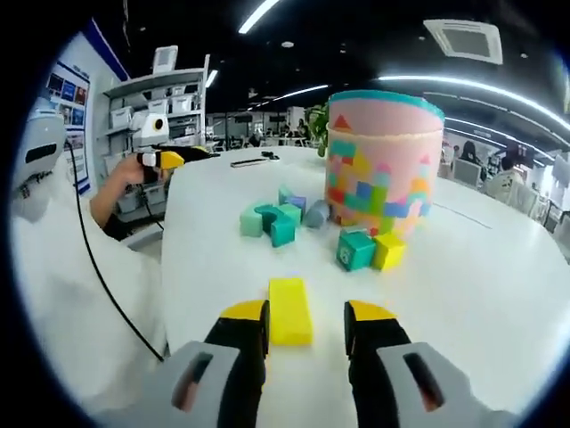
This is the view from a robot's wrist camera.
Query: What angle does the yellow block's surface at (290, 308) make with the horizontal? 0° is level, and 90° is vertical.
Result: 1°
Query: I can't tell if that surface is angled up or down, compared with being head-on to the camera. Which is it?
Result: up
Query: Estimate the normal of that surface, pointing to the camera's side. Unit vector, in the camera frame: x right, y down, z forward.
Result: [-0.02, -0.91, -0.41]
